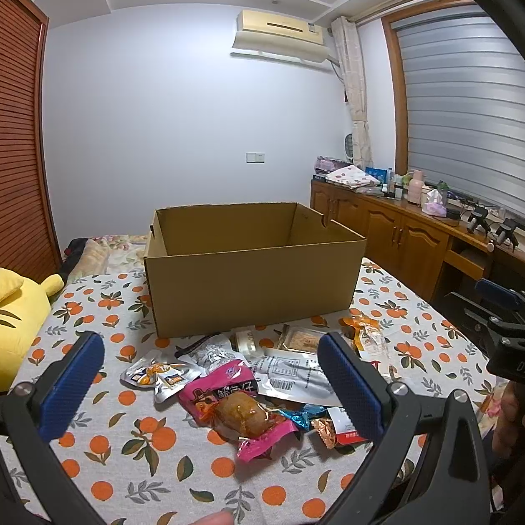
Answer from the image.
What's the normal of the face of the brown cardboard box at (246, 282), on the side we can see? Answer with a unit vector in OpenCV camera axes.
x=0.33, y=0.46, z=-0.82
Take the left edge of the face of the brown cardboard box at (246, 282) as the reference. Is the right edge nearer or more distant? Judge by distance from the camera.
More distant.
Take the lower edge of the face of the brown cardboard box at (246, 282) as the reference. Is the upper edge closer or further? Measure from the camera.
Closer.
